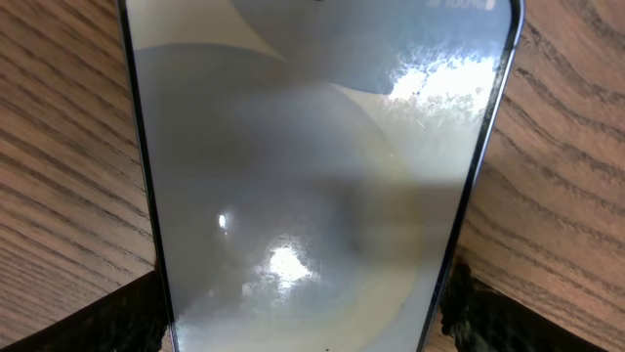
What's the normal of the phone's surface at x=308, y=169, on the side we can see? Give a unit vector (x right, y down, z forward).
(-0.01, 0.36, -0.93)
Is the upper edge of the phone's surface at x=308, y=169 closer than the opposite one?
Yes
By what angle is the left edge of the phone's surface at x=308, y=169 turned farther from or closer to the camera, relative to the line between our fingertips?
Farther from the camera by 1°
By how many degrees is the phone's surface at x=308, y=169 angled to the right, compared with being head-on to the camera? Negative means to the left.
-2
